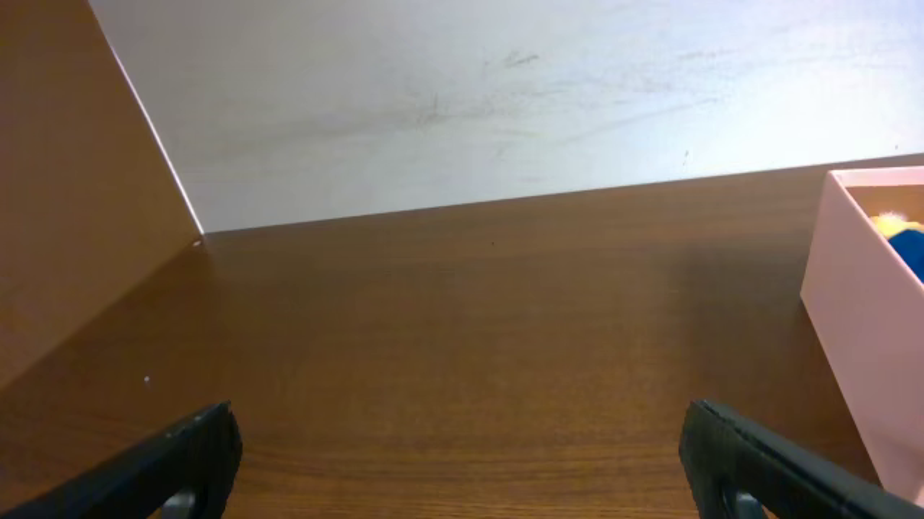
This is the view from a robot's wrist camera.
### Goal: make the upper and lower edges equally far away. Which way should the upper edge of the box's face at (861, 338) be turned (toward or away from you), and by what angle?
Turn it toward me by 3°

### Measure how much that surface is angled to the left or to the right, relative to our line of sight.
Left by 71°

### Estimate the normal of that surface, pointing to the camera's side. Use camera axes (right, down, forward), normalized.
[-0.93, -0.01, 0.36]

